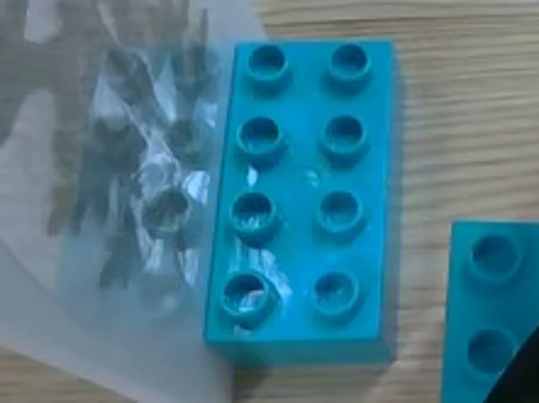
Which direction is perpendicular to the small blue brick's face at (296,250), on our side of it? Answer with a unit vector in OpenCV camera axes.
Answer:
[-0.27, -0.37, -0.89]
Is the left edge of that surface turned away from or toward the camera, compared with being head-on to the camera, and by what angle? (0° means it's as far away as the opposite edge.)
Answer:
15 degrees away from the camera
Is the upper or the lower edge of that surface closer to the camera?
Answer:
the lower edge
